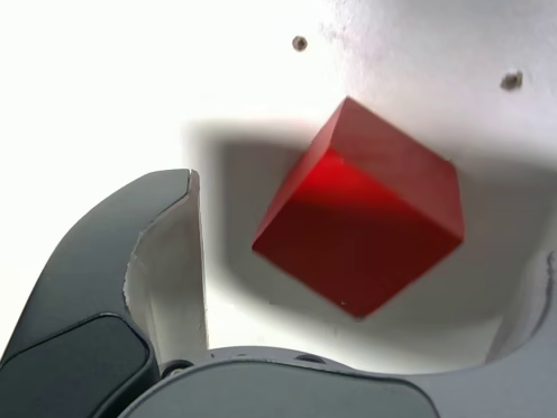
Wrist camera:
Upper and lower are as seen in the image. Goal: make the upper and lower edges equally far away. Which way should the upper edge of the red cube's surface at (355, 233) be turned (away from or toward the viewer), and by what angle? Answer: Turn it away from the viewer by 32 deg.
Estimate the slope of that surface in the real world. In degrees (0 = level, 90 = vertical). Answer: 1 deg.
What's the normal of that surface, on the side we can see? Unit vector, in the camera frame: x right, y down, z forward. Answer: [-0.25, 0.48, -0.84]
